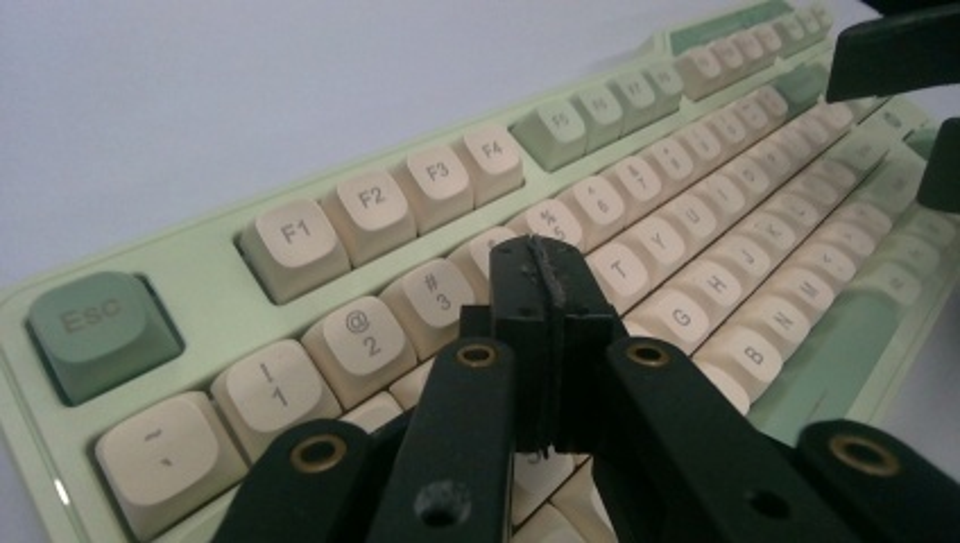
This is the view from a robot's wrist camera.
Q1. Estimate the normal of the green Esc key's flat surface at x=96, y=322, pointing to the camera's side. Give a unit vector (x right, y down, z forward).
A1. x=0.40, y=-0.38, z=-0.83

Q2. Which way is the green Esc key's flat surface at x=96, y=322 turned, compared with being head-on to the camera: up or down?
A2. Up.

